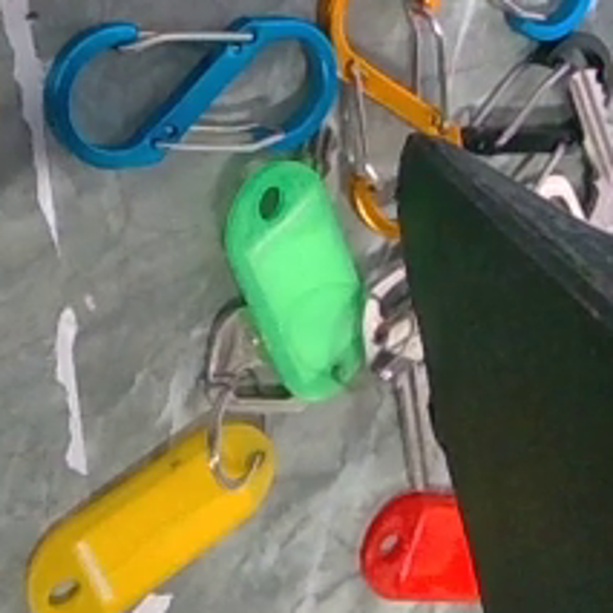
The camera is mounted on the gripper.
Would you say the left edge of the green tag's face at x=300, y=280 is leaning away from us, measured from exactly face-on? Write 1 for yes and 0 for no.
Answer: 0
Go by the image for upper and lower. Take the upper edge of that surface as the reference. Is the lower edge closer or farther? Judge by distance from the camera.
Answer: Farther
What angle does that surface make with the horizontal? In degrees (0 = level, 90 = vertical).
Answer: 7°
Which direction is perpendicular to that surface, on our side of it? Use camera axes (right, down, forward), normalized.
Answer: [0.67, 0.32, -0.67]
